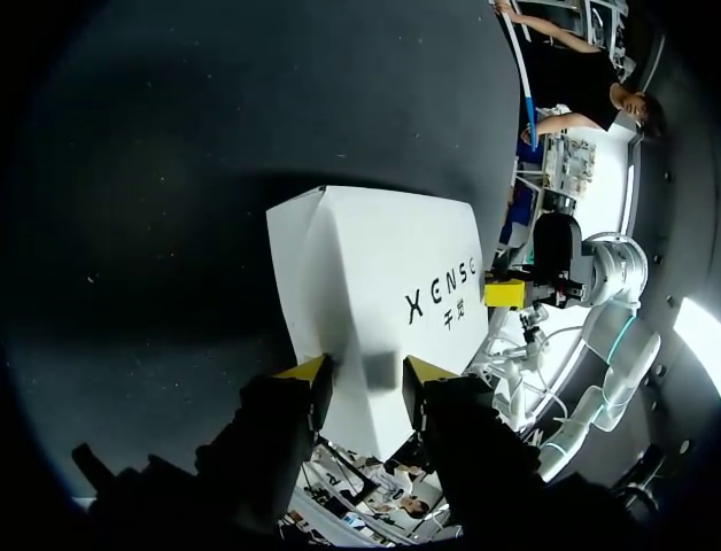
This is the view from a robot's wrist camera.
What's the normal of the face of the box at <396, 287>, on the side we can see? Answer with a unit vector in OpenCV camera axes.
[0.72, -0.04, -0.70]
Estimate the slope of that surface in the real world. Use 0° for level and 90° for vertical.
22 degrees
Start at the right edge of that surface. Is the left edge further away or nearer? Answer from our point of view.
nearer
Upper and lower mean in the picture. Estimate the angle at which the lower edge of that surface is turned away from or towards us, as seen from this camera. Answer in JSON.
{"direction": "towards", "degrees": 1}
